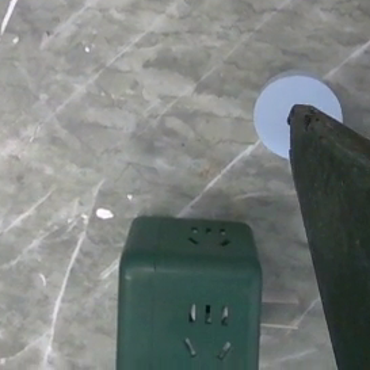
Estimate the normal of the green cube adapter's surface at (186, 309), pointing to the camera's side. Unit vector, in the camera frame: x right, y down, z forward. (-0.02, 0.23, -0.97)
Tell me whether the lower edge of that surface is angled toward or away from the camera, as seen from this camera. Away.
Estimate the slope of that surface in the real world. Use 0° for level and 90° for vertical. 2 degrees.
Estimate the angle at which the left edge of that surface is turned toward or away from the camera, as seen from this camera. Away by 1 degree.
